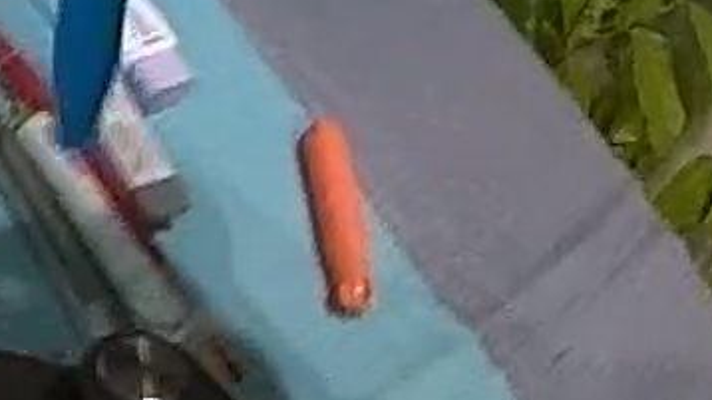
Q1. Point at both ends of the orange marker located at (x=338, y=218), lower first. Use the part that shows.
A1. (x=356, y=318) and (x=317, y=118)

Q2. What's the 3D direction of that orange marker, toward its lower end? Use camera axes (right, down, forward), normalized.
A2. x=0.24, y=0.80, z=-0.55

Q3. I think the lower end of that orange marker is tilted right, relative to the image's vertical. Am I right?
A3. yep

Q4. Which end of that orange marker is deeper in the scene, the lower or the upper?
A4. upper

